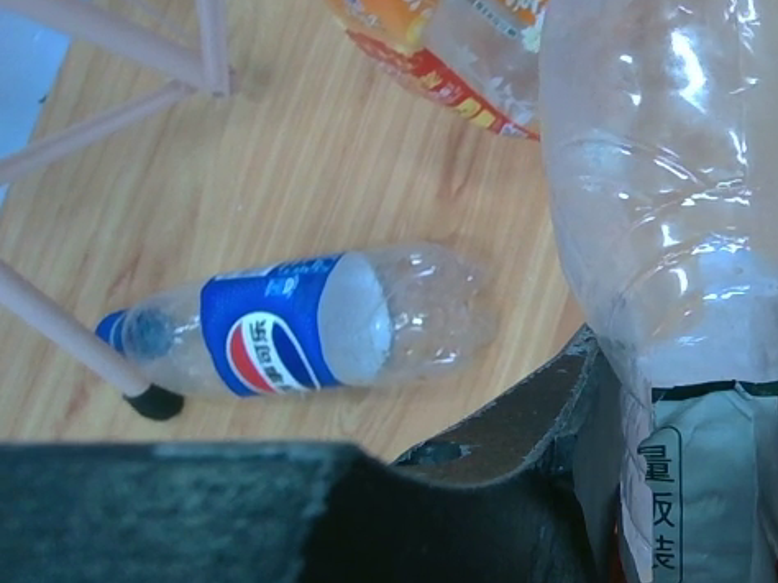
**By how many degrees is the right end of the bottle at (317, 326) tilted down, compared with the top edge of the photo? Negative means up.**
-10

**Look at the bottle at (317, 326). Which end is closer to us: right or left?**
the right end

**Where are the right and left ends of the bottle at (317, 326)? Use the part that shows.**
(489, 297) and (100, 362)

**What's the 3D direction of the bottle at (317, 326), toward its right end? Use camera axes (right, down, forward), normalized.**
[0.76, -0.13, -0.64]

